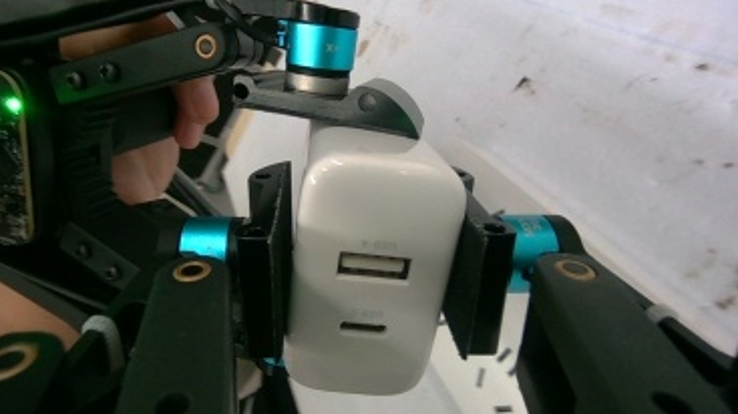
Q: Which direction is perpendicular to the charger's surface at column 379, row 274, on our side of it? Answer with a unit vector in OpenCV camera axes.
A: (0.11, 0.38, -0.92)
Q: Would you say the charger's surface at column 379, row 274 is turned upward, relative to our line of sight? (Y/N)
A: N
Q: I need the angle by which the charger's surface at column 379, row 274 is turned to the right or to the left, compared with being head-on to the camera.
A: 8 degrees right.
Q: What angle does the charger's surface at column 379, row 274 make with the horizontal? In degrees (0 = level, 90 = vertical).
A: 65 degrees.
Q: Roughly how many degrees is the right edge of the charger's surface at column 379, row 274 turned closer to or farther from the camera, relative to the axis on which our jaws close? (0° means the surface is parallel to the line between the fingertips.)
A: 1 degree closer.
